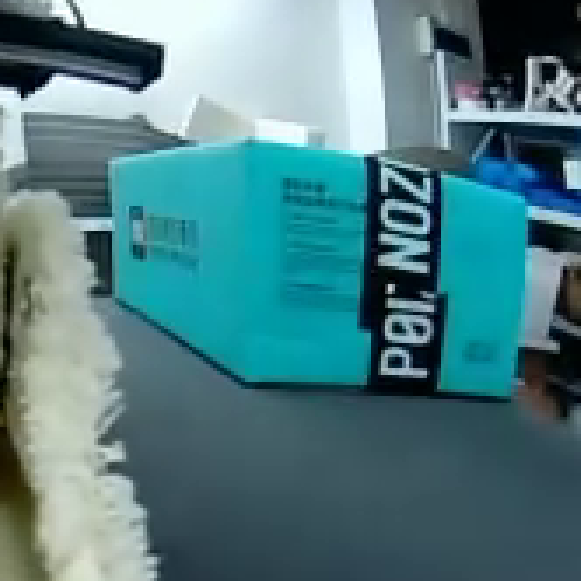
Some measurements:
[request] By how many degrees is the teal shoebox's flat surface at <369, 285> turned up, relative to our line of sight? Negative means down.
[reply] -10
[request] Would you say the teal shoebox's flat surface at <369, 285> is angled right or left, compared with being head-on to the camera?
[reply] right
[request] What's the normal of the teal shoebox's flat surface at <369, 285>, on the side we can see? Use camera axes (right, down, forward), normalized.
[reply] (0.43, 0.16, -0.89)
